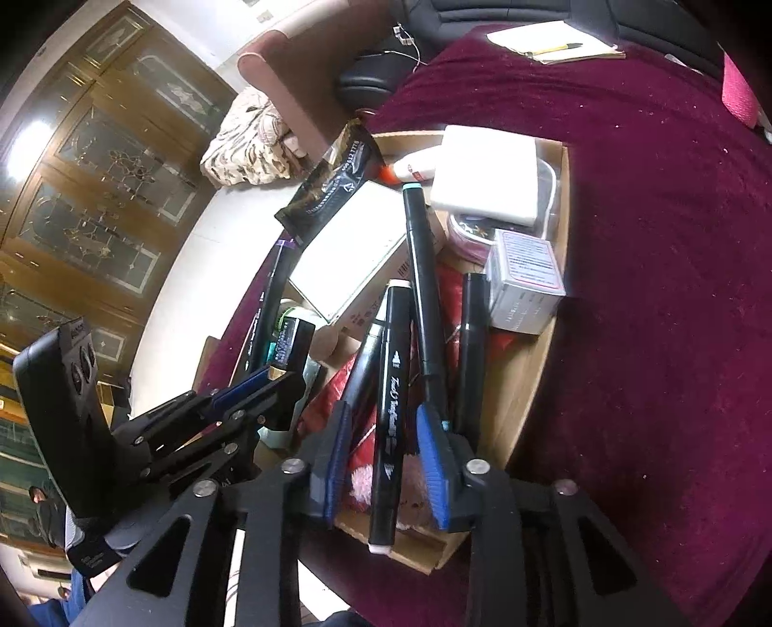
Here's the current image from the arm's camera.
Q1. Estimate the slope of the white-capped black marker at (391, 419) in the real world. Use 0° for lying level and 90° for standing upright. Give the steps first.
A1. Ends: lower (379, 554); upper (401, 282)
Axis, upper to lower (right, down, forward): (-0.08, 0.93, -0.35)
Up: (-0.37, -0.35, -0.86)
Result: 1°

